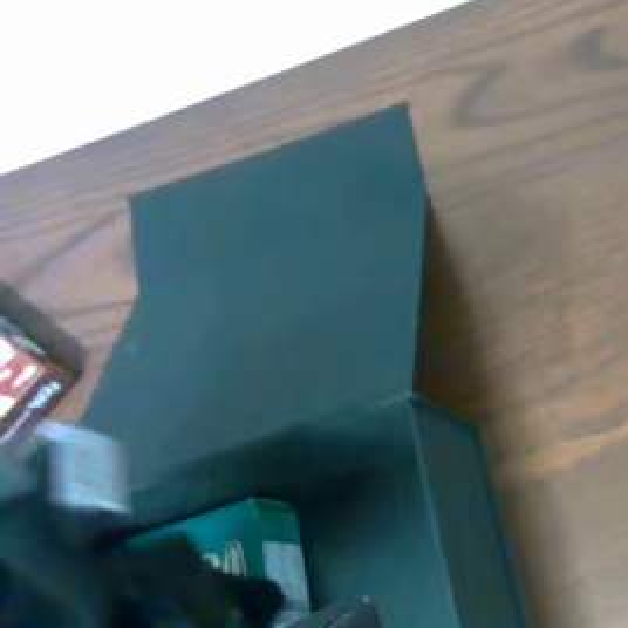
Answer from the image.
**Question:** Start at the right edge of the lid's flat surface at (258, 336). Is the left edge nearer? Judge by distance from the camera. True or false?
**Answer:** false

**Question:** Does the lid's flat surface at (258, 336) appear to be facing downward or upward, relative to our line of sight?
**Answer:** upward

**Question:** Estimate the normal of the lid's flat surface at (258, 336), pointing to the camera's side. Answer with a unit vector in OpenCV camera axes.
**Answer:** [-0.53, -0.69, -0.49]

